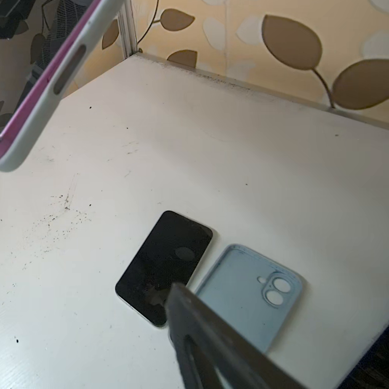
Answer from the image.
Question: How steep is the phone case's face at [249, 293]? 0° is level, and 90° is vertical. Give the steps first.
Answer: Normal (right, down, forward): (0.01, -0.64, -0.77)
Up: (0.03, -0.63, -0.78)
Result: 2°

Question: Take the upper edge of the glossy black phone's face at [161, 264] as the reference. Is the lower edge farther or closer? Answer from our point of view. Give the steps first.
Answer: Normal (right, down, forward): (0.02, -0.60, -0.80)
Result: closer

